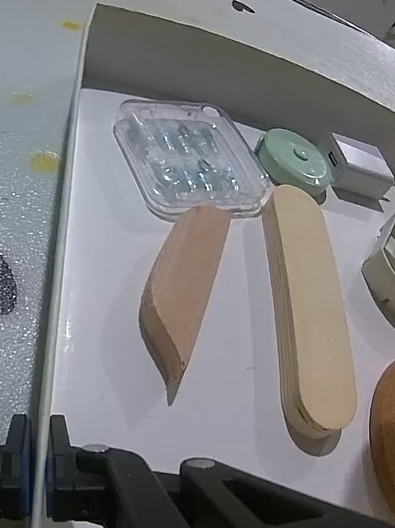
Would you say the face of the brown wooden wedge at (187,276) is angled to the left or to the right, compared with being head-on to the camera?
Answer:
To the right.
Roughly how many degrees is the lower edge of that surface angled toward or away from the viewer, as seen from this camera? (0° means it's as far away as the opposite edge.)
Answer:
Toward the viewer by 34 degrees.
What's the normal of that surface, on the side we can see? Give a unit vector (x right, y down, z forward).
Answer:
[0.42, -0.53, -0.74]
